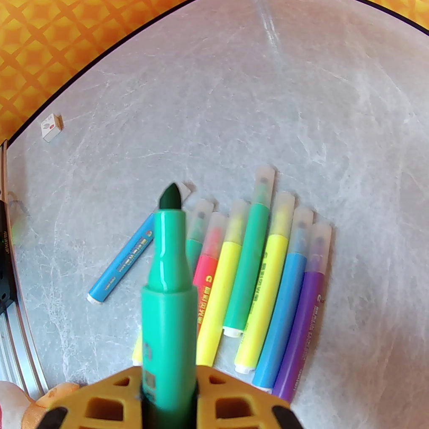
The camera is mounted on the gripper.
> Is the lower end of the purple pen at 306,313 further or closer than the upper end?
closer
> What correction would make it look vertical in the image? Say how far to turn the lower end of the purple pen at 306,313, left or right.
turn it 13° right
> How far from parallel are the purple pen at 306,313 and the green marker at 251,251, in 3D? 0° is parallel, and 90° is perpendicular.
2°
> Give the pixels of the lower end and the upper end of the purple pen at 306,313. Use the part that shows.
279,400 and 322,222
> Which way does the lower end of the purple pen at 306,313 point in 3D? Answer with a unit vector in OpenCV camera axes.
x=-0.25, y=0.89, z=-0.38
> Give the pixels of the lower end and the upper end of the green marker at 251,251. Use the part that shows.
230,337 and 266,165
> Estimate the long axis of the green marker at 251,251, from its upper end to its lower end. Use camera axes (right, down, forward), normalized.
x=-0.23, y=0.88, z=-0.41
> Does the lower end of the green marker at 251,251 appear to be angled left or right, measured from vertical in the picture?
left
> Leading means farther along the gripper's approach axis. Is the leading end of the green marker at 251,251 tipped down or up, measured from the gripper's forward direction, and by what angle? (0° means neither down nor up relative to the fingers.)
43° up
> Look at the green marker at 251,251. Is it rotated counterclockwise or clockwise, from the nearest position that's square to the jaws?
clockwise
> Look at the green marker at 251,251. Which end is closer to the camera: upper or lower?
lower
